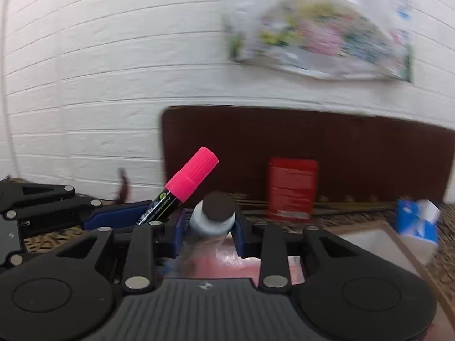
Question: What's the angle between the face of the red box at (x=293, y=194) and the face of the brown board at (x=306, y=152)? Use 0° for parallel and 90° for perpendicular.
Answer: 8°

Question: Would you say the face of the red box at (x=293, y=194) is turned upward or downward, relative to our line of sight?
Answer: Down

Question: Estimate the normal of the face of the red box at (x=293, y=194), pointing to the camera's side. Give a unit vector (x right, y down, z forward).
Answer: (-0.24, 0.32, -0.92)

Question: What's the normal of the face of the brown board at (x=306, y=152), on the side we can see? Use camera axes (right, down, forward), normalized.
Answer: (-0.11, 0.36, -0.93)

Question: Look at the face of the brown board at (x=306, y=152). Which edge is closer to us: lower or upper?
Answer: Upper

